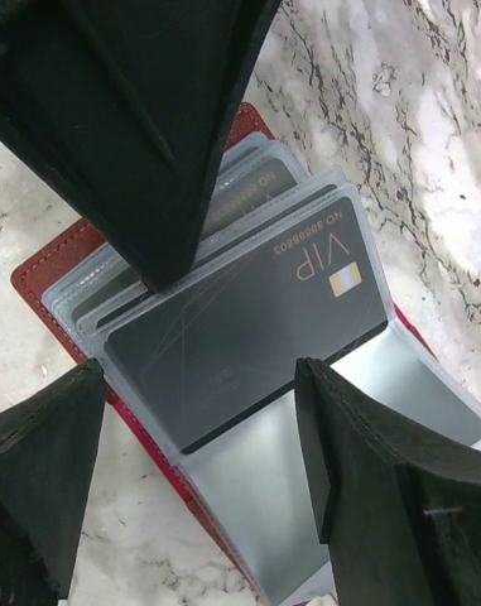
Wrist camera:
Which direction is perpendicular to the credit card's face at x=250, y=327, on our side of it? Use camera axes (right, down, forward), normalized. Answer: x=0.39, y=0.37, z=-0.84
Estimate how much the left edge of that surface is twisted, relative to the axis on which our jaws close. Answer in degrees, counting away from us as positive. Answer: -21
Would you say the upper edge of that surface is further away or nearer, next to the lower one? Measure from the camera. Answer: nearer
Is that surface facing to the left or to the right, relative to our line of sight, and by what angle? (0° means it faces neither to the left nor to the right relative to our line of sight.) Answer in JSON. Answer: {"direction": "right", "degrees": 26}
